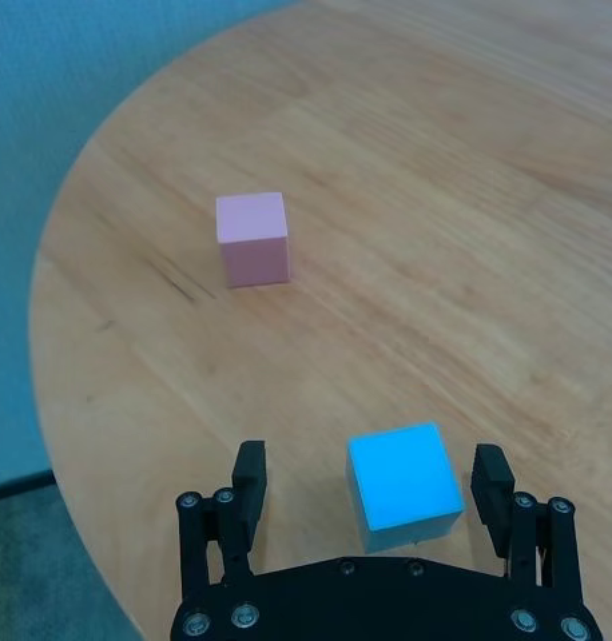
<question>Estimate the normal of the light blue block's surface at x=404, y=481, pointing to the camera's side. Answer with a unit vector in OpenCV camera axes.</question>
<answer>(-0.03, -0.59, -0.81)</answer>
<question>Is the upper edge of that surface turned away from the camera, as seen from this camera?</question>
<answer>yep</answer>
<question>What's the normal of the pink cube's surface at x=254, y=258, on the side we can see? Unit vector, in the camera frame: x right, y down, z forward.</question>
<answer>(0.13, 0.78, -0.61)</answer>
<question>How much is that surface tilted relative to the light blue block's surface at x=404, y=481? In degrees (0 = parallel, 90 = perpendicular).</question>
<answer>89 deg</answer>
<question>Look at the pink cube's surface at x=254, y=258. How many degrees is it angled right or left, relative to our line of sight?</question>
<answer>right by 5 deg</answer>
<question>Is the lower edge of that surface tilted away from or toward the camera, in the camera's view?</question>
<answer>away from the camera</answer>
